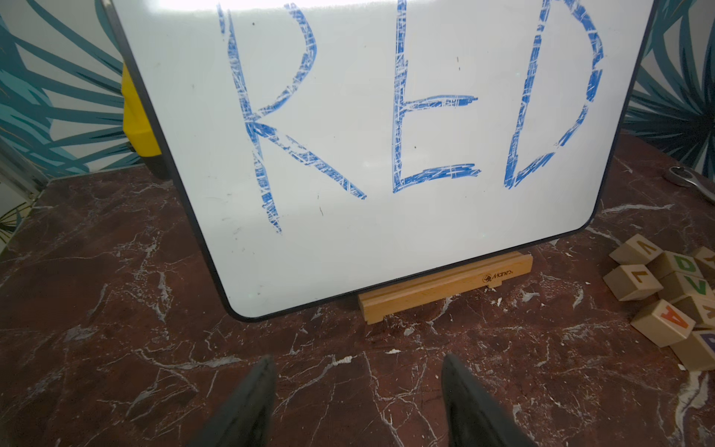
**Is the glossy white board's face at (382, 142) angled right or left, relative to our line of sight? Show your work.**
Normal (right, down, forward): x=0.25, y=0.38, z=-0.89
Result: right

